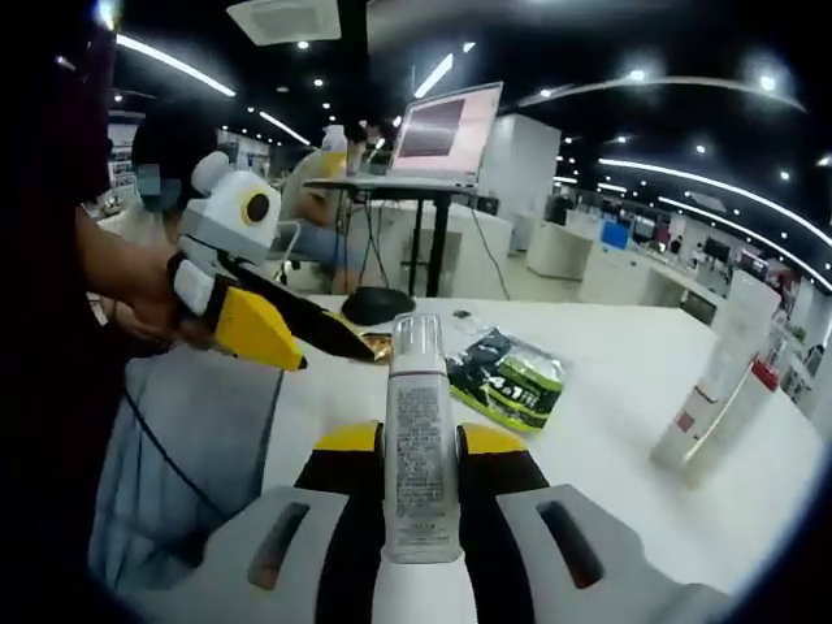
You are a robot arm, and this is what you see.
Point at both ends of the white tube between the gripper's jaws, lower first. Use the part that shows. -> [422, 563] and [415, 315]
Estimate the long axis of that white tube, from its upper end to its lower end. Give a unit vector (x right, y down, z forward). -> (0.01, 0.68, -0.73)
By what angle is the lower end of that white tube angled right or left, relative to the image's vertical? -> right by 2 degrees
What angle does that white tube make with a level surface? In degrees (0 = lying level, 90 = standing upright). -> 16 degrees
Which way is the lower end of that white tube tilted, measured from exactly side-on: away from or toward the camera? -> toward the camera
